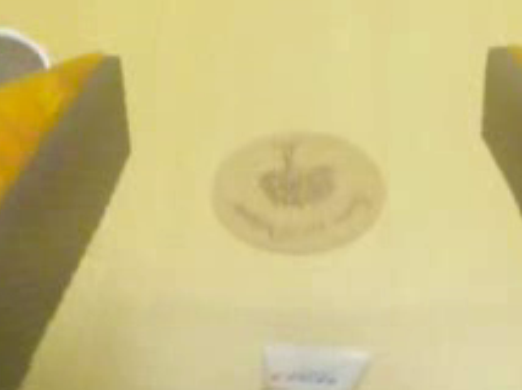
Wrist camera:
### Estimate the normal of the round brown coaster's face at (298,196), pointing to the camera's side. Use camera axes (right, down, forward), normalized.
x=-0.09, y=-0.35, z=-0.93

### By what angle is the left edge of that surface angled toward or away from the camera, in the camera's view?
3 deg away

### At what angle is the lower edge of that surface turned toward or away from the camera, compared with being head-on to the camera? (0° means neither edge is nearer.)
20 deg toward

